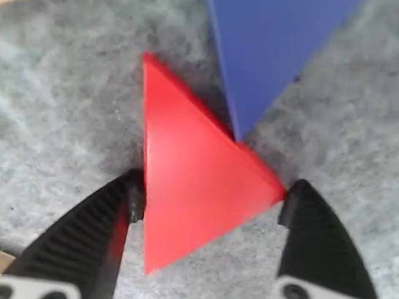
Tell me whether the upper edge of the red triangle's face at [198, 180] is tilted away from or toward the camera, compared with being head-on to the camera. toward the camera
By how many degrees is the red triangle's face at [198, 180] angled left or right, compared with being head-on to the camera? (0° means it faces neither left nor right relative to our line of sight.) right by 1 degree
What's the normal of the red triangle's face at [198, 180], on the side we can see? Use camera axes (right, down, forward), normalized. [0.01, 0.60, -0.80]
